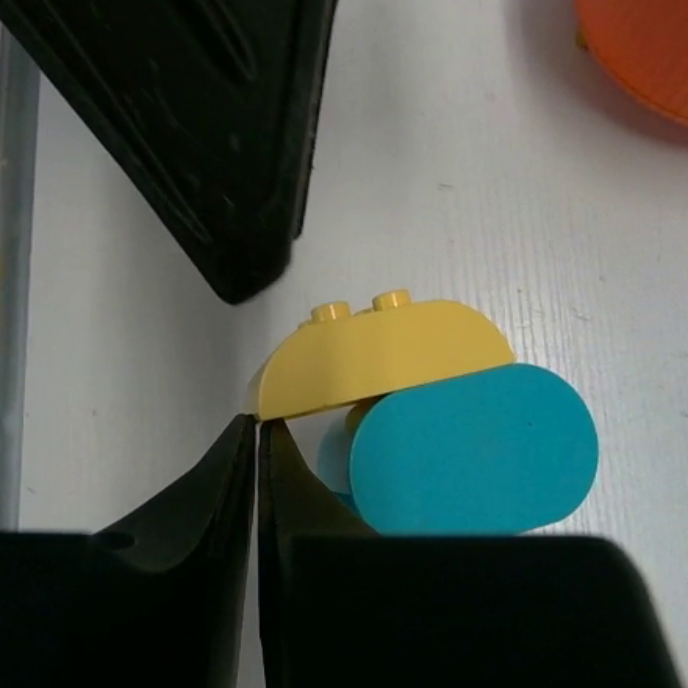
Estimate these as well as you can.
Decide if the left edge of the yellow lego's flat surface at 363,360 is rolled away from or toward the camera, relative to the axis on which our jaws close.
Toward.
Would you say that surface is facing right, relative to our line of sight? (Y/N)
Y
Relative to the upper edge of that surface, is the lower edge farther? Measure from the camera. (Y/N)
N
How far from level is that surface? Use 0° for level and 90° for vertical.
17 deg.
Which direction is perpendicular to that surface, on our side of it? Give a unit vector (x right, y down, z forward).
[0.24, -0.19, -0.95]
